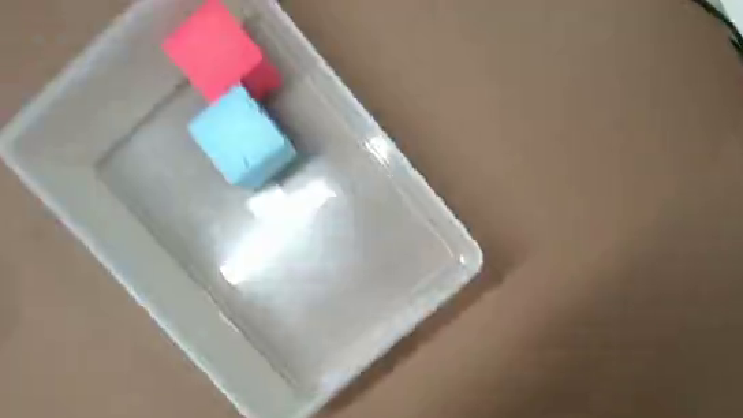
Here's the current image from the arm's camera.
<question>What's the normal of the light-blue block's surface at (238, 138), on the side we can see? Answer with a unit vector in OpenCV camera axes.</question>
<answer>[-0.08, -0.06, -1.00]</answer>
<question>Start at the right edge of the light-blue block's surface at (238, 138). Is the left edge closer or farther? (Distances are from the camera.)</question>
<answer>farther</answer>
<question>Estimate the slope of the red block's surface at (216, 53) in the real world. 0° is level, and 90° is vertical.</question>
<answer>2 deg</answer>
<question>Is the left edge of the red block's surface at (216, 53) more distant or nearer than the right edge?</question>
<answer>more distant</answer>
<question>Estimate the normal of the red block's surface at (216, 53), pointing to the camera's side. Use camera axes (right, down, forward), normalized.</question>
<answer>[-0.08, -0.06, -1.00]</answer>
